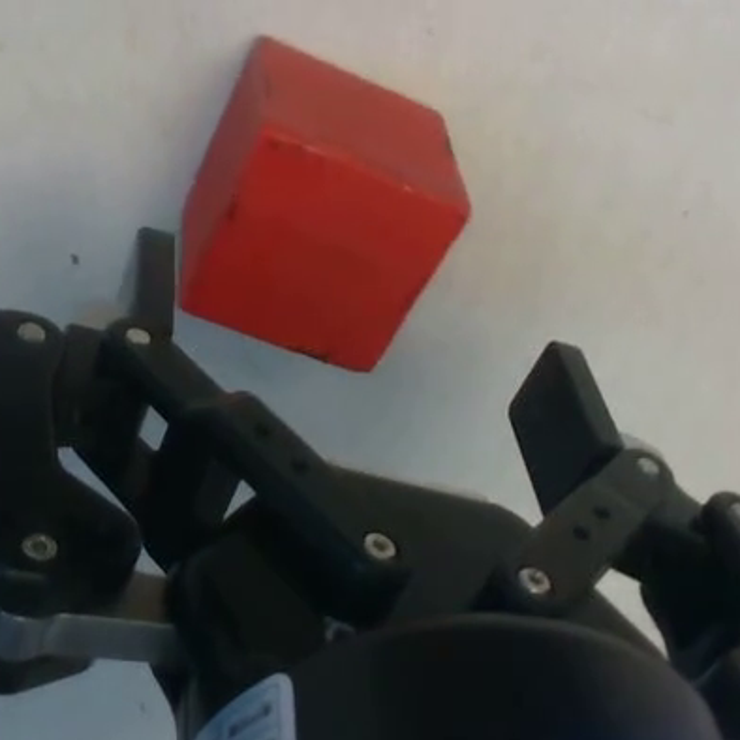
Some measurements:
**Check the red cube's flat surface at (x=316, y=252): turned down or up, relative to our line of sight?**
down

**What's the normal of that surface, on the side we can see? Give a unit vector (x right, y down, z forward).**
x=0.04, y=0.62, z=-0.79

